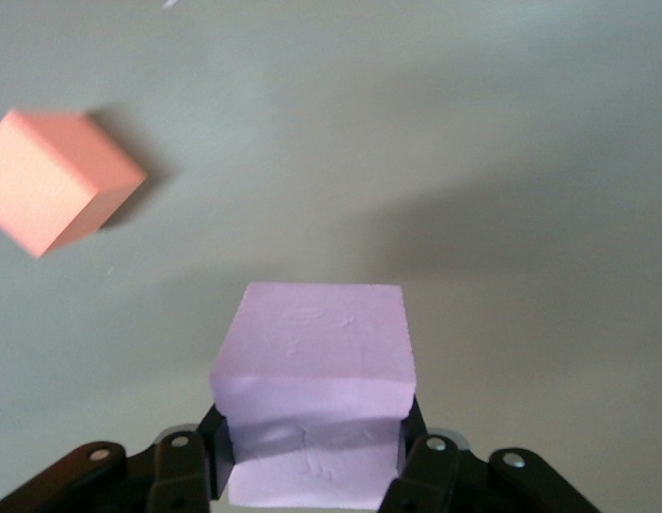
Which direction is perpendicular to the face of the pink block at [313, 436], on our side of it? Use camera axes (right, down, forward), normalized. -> [-0.06, 0.38, -0.92]
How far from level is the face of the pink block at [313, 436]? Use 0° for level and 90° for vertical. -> 3°
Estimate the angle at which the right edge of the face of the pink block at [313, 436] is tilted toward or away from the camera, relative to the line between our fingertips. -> 2° toward the camera
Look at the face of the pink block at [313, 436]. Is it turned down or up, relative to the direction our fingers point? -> down
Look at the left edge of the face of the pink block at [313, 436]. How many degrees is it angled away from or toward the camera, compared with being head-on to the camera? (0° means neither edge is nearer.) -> 7° away from the camera
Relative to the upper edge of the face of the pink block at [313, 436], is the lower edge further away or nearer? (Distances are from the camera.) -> further away
